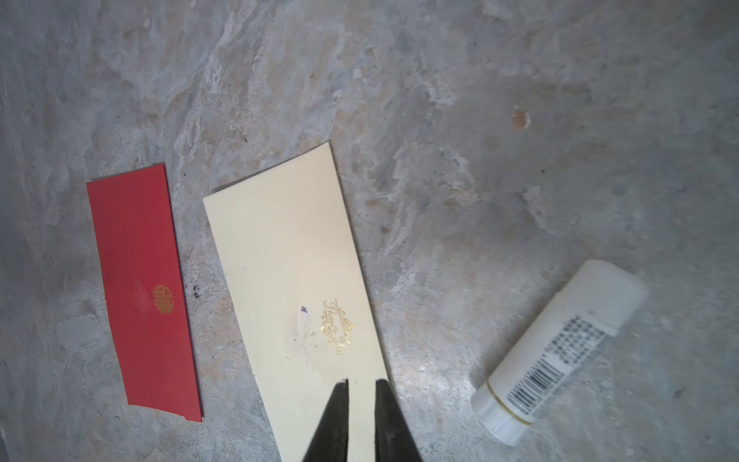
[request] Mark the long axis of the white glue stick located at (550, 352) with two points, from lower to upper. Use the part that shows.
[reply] (484, 426) and (624, 270)
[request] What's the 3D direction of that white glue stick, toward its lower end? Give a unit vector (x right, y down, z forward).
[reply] [-0.48, 0.85, 0.22]
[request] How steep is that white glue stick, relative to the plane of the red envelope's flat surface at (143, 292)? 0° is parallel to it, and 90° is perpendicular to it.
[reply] 0 degrees
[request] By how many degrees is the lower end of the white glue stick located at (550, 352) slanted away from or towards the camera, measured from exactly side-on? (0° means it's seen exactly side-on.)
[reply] Away by 12 degrees
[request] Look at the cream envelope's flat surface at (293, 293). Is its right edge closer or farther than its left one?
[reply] Closer
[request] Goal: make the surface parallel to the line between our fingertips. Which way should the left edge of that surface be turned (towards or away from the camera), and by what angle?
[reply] Turn it towards the camera by 22 degrees
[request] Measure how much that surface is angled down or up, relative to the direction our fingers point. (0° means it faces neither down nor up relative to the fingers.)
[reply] Up by 19 degrees
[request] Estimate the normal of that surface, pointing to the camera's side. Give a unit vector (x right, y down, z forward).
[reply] [-0.32, 0.07, -0.94]
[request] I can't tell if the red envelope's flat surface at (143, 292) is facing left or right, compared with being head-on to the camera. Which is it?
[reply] Left
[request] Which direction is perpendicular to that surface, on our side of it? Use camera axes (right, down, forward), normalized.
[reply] [-0.31, 0.07, -0.95]
